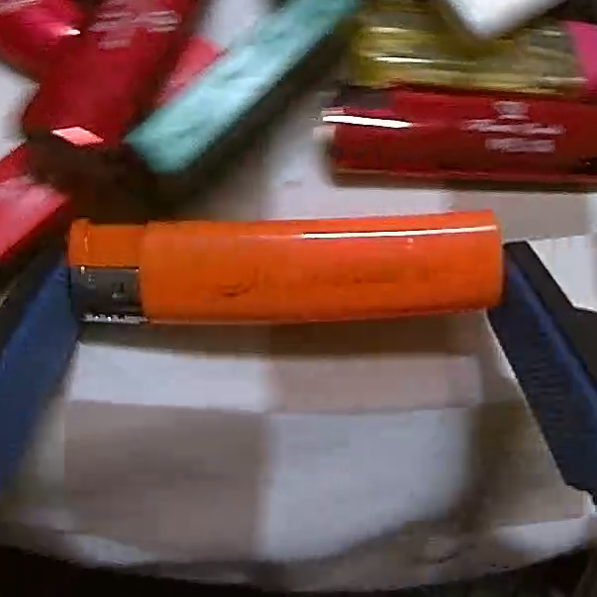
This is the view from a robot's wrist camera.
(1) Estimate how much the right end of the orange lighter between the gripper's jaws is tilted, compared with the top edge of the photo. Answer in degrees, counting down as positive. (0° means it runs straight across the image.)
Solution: -2
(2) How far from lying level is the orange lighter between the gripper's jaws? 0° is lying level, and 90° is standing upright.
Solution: 8 deg
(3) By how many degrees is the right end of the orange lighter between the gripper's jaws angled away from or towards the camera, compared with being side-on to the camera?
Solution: away by 1 deg
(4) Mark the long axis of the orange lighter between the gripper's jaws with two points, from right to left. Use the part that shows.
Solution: (502, 259) and (67, 272)
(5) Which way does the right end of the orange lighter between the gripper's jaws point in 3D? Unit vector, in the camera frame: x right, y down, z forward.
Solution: [1.00, -0.04, 0.03]
